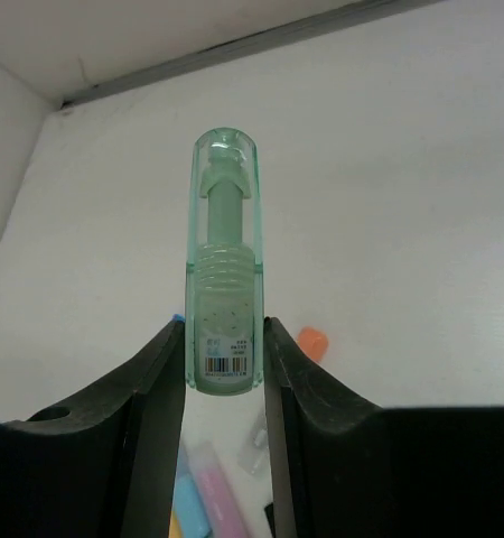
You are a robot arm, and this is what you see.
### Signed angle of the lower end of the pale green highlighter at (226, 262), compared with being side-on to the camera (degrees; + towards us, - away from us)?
8

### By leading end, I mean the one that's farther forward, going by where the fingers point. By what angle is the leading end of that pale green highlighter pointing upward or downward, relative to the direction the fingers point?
34° up

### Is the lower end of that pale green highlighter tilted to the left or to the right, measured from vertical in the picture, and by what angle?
1° right

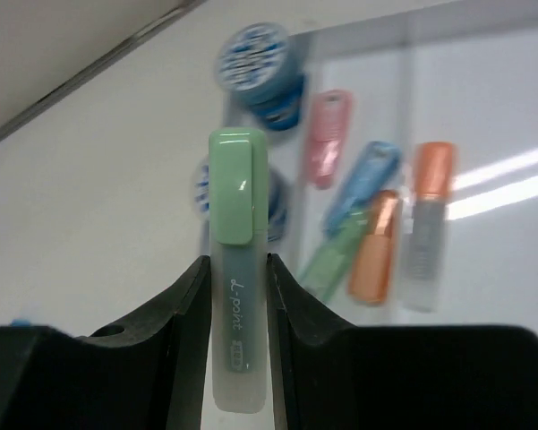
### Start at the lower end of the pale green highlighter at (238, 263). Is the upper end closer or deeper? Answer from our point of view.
closer

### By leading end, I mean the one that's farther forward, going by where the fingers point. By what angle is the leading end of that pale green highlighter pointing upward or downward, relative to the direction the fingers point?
45° up

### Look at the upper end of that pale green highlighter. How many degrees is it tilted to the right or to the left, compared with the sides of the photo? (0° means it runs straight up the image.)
1° left

